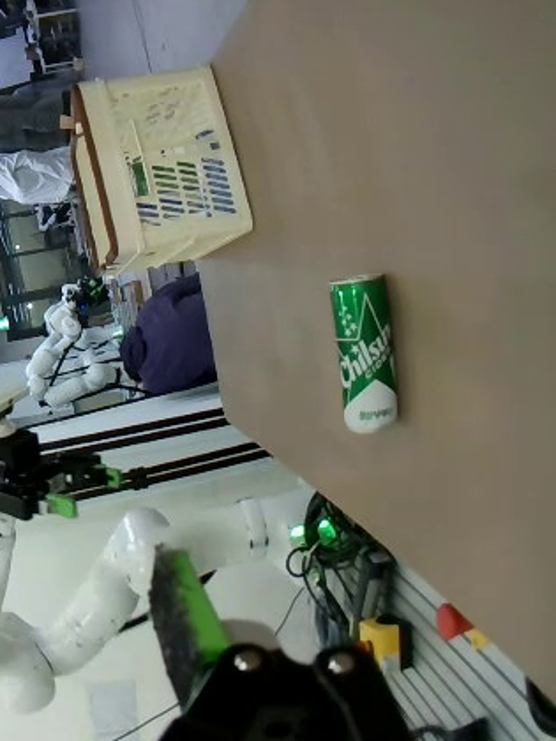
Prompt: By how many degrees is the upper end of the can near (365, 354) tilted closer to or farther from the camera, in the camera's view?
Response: Closer by 8 degrees.

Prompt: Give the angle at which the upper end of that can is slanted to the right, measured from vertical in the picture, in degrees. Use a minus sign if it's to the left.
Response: -7

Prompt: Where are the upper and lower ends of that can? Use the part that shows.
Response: (355, 276) and (373, 432)

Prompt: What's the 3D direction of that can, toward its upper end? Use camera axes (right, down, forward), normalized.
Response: (-0.13, -0.98, -0.14)

